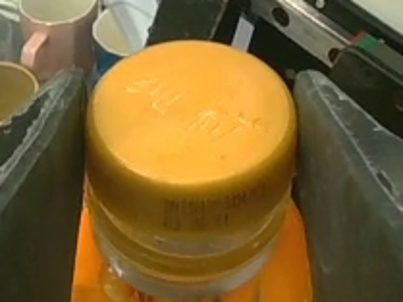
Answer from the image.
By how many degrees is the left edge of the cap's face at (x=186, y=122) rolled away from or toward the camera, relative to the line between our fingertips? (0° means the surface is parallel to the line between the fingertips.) 0°
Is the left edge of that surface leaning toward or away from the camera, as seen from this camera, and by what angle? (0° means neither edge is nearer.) 2° away from the camera
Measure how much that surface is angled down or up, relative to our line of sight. 43° up
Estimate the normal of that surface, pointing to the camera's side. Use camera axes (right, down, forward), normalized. (-0.01, -0.65, -0.76)
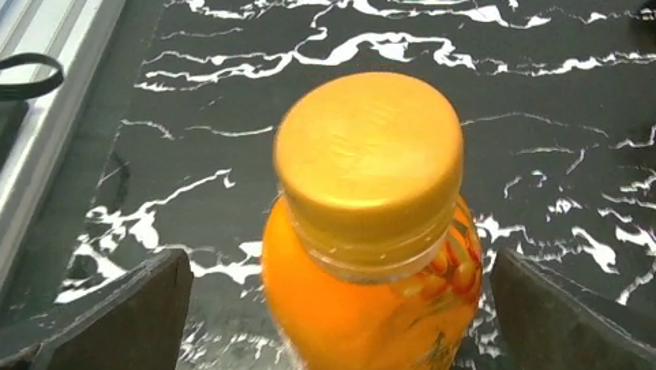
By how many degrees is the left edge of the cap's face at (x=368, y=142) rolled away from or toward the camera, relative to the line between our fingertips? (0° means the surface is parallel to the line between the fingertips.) 9° away from the camera
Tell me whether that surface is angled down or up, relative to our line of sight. up
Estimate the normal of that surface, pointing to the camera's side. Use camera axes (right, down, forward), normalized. (-0.19, -0.54, -0.82)
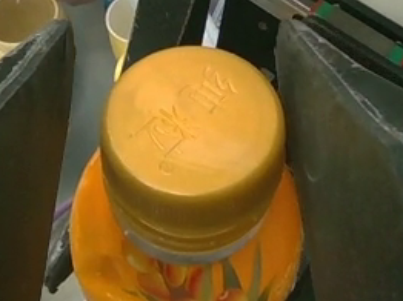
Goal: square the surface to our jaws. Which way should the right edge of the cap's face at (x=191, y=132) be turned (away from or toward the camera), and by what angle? turn it 1° away from the camera
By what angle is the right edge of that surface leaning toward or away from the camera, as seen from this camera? 1° toward the camera
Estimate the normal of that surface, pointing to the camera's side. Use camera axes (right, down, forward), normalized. (0.01, -0.46, -0.89)
